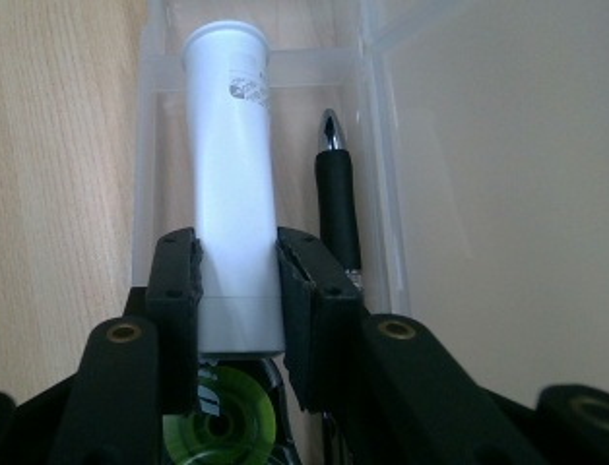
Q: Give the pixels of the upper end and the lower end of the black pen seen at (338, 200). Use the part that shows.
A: (325, 110) and (350, 290)
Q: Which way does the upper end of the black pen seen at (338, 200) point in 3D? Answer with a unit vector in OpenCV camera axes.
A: [-0.11, -0.97, 0.23]
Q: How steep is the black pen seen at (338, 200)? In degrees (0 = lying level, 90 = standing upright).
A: 1 degree
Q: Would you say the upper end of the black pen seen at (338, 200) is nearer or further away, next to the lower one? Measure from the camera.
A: further away
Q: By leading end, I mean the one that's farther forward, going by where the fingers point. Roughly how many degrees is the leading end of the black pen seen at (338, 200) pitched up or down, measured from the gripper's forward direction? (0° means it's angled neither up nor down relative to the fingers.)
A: up by 58 degrees
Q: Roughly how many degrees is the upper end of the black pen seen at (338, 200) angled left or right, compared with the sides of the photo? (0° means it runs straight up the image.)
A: left by 8 degrees
